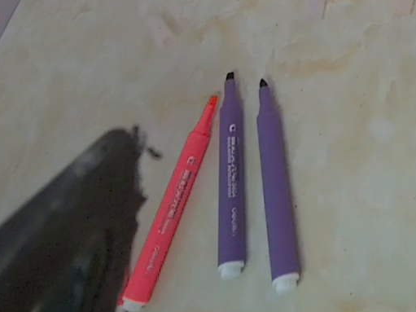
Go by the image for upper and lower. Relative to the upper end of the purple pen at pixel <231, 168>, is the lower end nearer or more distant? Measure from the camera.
Nearer.
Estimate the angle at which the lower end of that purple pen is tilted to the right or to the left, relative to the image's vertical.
0°.
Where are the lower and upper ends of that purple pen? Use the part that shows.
<232, 278> and <231, 72>
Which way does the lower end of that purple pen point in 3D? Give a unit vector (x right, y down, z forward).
x=0.05, y=0.92, z=-0.40
